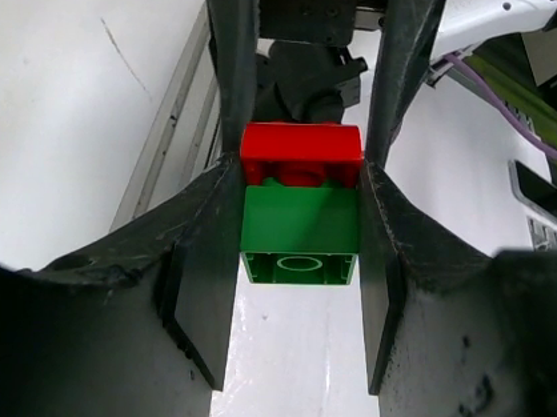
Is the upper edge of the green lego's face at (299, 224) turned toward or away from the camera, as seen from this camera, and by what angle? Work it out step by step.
Normal (right, down, forward): [-0.03, -0.06, -1.00]
Result: Away by 2°.
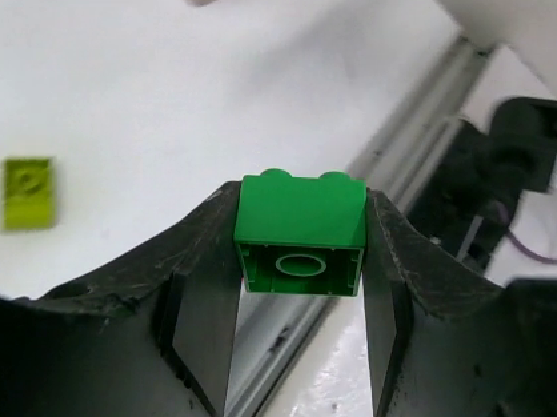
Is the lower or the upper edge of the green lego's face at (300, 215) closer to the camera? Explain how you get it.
Normal (right, down, forward): [-0.08, -0.42, -0.91]
Result: Lower.
